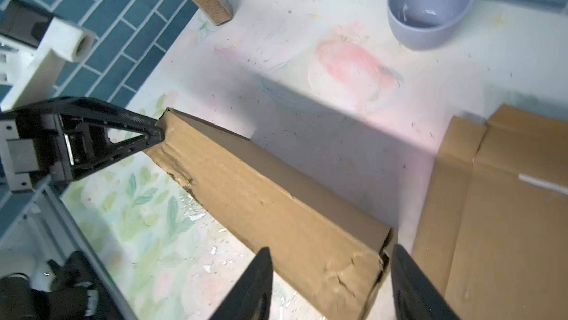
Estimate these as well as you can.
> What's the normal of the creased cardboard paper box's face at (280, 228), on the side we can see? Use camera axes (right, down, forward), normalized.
(-0.37, -0.36, -0.86)
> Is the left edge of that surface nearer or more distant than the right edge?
more distant
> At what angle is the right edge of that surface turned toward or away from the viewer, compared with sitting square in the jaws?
toward by 12 deg
